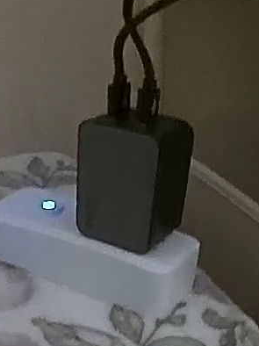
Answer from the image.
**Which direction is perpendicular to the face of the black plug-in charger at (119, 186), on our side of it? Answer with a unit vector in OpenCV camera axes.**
(-0.43, 0.30, -0.85)

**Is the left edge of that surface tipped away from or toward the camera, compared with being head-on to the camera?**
away

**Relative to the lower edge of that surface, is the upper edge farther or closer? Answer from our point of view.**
closer

